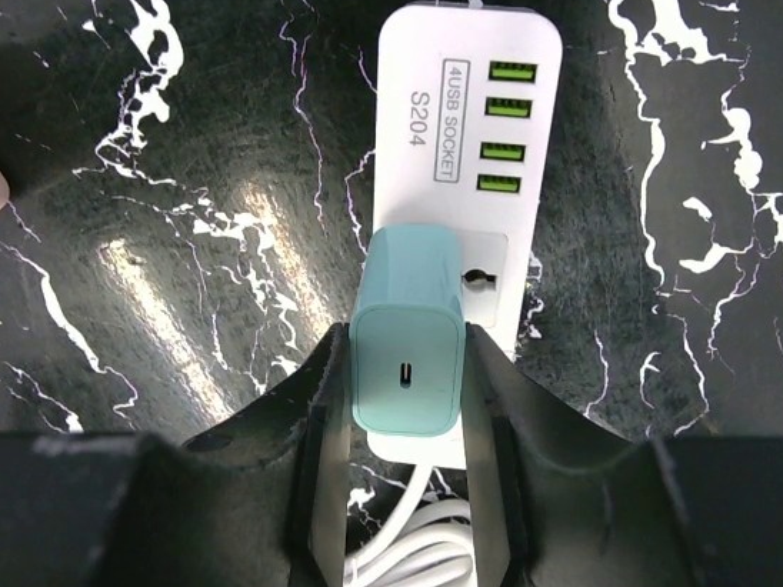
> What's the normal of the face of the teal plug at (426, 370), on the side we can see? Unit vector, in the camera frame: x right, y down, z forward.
[-0.08, 0.42, -0.90]
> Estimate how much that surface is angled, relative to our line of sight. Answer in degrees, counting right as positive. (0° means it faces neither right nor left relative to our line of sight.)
-2
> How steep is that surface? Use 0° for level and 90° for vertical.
5°.
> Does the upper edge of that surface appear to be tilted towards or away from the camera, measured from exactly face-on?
Towards the camera.
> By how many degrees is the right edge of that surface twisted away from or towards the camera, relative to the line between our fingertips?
2° towards the camera.
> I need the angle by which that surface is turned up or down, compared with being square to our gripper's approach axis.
28° up.
